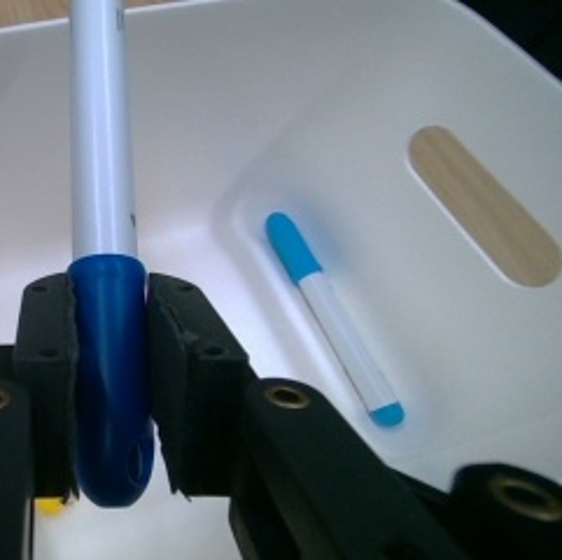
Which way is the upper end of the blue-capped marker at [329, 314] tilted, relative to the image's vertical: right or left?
Left
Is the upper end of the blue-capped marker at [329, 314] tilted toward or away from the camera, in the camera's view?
Away from the camera
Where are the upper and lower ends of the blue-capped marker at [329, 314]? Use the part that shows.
[271, 215] and [394, 425]
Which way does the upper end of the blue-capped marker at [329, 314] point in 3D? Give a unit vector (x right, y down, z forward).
(-0.44, -0.85, 0.29)
